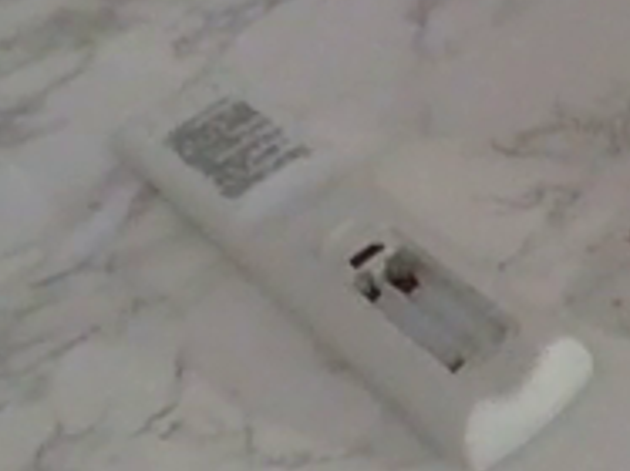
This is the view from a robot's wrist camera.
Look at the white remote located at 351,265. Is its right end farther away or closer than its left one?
closer
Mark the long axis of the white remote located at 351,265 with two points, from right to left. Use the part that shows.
546,436 and 154,92
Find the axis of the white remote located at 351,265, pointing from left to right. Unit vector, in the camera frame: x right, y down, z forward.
x=0.58, y=0.52, z=-0.63
